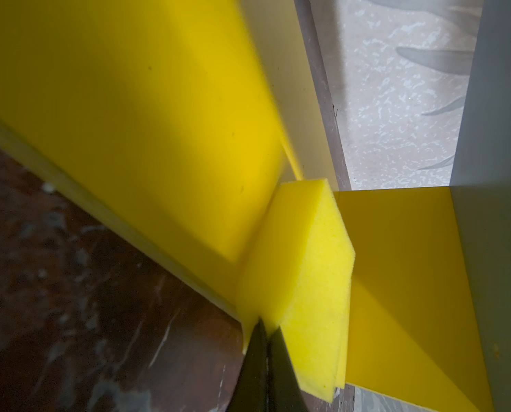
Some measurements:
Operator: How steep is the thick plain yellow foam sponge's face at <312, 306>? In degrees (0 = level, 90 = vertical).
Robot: 13°
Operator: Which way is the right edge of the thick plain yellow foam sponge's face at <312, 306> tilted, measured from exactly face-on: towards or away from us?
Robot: Away
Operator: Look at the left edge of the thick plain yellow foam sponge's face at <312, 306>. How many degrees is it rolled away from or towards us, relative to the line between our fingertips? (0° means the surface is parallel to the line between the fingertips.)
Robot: 48° towards
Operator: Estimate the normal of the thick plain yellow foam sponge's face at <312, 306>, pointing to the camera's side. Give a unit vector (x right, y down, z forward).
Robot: (0.72, -0.09, -0.69)
